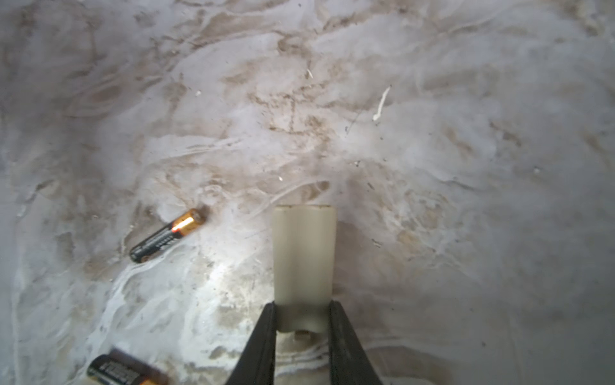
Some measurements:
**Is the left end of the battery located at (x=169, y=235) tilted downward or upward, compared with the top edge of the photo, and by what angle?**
Down by 34°

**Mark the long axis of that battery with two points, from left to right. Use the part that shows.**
(x=131, y=260) and (x=201, y=213)

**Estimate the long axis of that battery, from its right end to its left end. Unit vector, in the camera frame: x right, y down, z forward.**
x=-0.85, y=0.51, z=0.07

